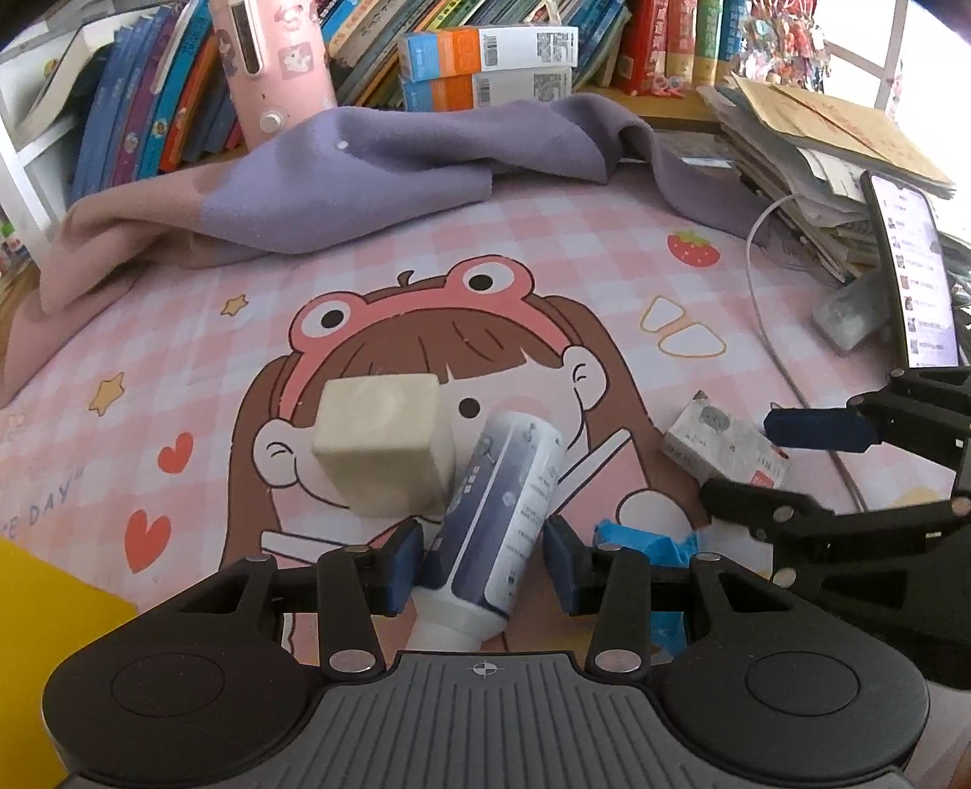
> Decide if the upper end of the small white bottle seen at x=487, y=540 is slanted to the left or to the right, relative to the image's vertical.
Right
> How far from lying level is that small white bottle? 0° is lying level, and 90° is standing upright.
1 degree
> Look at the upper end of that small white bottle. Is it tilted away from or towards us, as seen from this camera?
Away
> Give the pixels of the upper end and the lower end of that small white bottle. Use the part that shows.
x=536, y=417 and x=435, y=660
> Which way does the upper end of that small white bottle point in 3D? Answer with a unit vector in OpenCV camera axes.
x=0.37, y=-0.77, z=0.52
